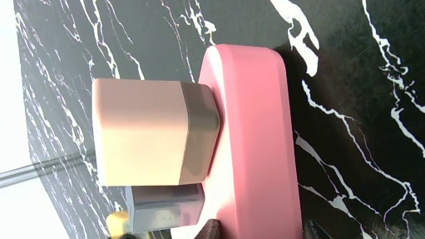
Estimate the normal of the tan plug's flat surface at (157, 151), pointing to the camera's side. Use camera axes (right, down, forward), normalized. [0.21, 0.61, -0.76]
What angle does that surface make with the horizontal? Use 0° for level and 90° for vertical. 66°
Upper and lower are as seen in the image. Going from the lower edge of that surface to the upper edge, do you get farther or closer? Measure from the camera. closer
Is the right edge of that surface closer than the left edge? no
